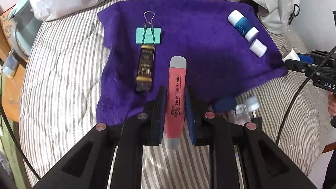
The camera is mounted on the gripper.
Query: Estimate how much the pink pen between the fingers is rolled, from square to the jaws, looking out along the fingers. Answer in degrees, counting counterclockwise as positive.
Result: -6
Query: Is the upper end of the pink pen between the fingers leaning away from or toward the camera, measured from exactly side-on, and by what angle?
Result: 6° away from the camera
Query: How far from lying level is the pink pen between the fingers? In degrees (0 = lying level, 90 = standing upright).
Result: 8°
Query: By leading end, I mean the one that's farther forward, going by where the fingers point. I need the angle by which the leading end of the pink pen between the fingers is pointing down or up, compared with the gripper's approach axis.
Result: 49° up
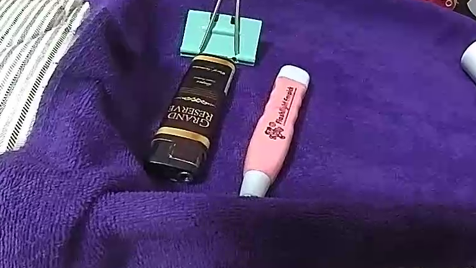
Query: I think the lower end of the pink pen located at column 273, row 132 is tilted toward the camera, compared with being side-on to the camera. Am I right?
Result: yep
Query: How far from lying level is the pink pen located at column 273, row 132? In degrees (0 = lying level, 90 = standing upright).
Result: 1°
